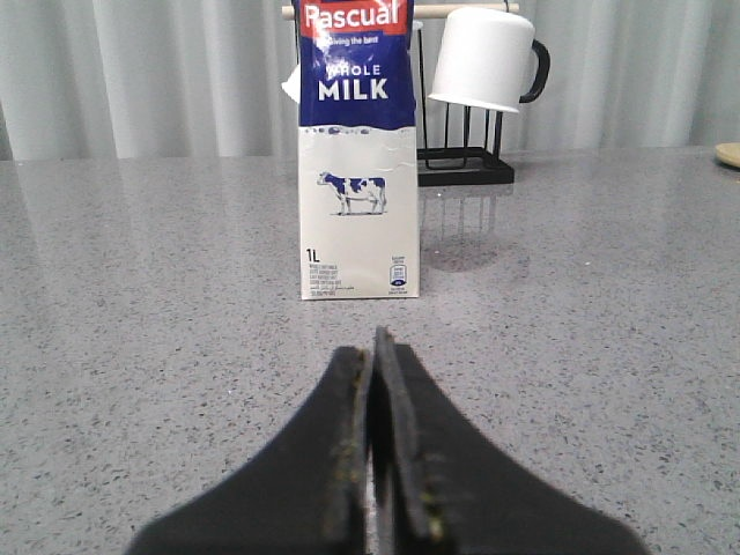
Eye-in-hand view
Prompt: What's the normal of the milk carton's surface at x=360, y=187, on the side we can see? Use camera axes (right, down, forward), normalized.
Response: [0.03, 0.48, -0.87]

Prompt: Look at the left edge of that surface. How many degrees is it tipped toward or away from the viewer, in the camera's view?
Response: toward by 1 degree

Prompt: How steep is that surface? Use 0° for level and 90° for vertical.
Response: 86 degrees

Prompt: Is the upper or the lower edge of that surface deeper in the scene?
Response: lower

